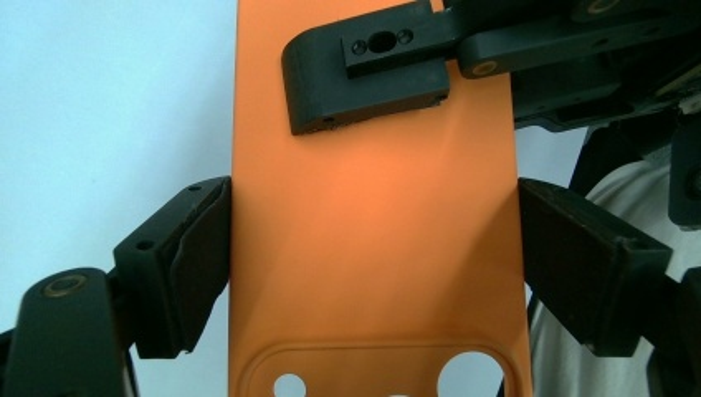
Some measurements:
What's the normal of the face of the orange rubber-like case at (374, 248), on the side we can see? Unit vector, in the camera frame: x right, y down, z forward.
[0.01, -0.14, -0.99]
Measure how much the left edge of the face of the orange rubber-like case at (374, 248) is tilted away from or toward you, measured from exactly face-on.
4° toward.
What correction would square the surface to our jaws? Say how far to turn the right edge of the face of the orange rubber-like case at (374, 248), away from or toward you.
0°.
